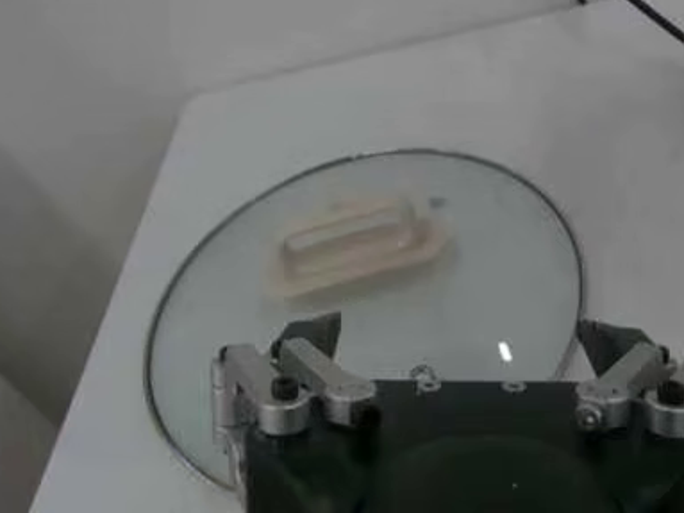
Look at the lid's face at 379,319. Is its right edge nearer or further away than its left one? Nearer
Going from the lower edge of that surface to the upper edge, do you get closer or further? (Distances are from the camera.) Further
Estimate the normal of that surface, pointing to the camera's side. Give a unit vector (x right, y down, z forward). [-0.26, -0.67, -0.70]
